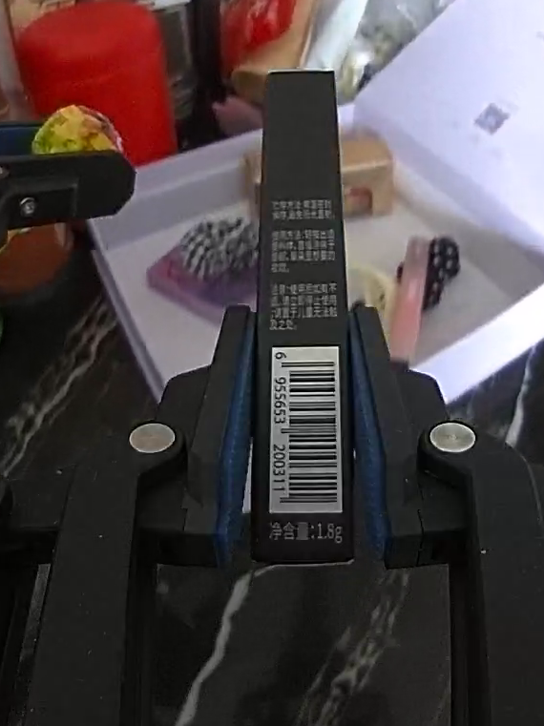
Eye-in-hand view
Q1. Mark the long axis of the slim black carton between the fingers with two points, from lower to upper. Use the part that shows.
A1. <298, 562> and <303, 71>

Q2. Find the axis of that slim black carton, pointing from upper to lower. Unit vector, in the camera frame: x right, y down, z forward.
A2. [-0.03, 0.94, -0.33]

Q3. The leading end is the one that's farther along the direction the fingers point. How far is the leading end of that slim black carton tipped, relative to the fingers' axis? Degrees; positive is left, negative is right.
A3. -1

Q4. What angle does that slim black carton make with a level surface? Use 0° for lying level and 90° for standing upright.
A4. 16°

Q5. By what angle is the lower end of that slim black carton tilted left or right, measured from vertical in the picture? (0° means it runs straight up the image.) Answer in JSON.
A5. {"direction": "left", "degrees": 1}

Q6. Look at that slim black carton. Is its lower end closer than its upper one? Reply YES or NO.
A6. YES

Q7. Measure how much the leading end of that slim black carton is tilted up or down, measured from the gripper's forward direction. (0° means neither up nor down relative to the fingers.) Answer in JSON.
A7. {"direction": "up", "degrees": 37}

